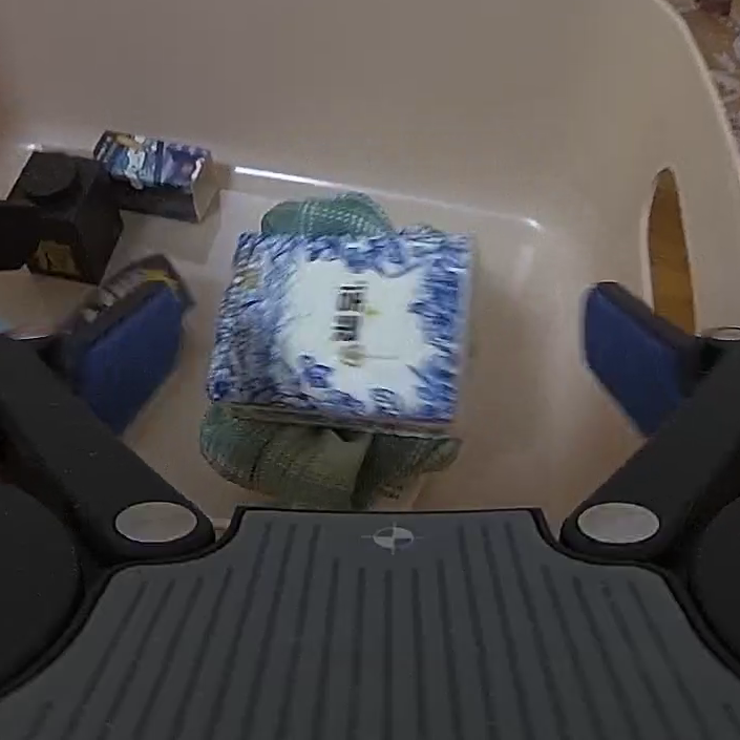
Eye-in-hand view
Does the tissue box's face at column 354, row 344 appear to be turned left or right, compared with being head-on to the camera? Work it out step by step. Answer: Normal (right, down, forward): x=-0.12, y=-0.33, z=-0.94
Result: left
